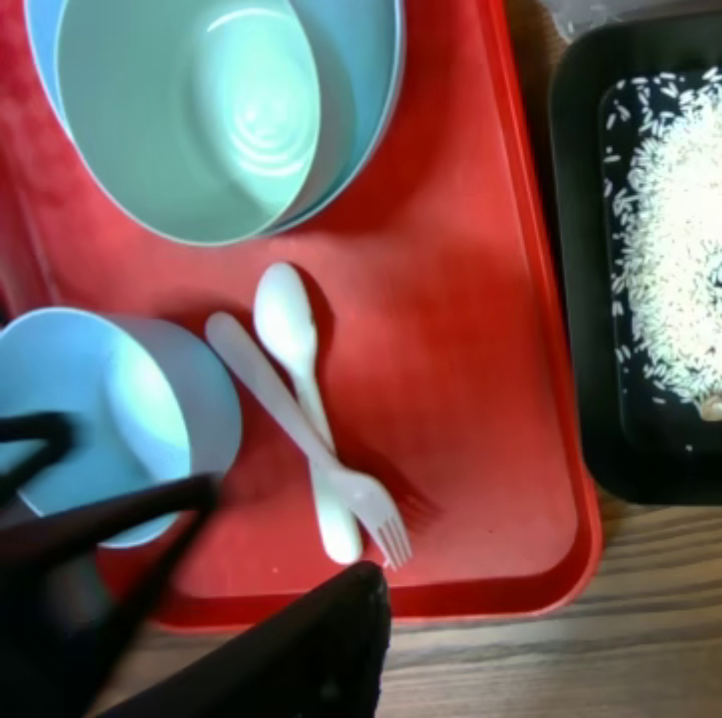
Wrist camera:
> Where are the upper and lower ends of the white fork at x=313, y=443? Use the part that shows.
x=206, y=319 and x=412, y=557
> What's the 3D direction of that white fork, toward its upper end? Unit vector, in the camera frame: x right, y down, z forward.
[-0.61, -0.76, 0.24]
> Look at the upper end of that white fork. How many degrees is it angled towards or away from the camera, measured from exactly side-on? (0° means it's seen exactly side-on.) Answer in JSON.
{"direction": "away", "degrees": 11}
